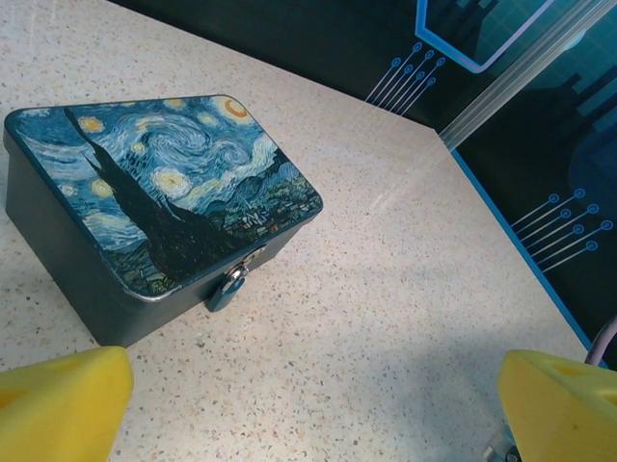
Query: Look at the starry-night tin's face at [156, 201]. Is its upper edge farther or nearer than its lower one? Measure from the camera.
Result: Farther.
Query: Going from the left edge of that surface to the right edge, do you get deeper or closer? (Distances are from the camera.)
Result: Deeper.
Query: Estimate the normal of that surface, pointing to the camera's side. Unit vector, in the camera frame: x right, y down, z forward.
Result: (0.54, -0.56, -0.62)
